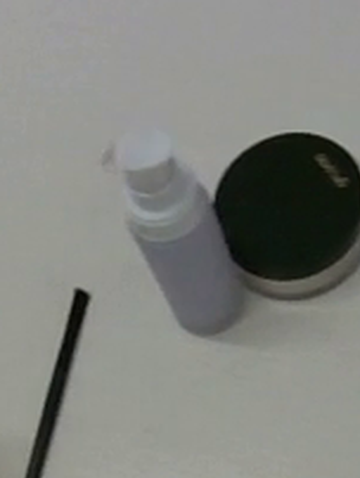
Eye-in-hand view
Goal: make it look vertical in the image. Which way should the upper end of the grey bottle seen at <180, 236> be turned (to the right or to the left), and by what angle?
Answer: turn it 23 degrees right
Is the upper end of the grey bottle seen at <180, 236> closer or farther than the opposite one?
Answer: closer
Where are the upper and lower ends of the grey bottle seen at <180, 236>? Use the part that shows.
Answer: <137, 136> and <221, 331>
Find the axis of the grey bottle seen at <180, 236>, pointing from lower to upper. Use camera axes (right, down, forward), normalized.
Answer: x=-0.25, y=-0.57, z=-0.78
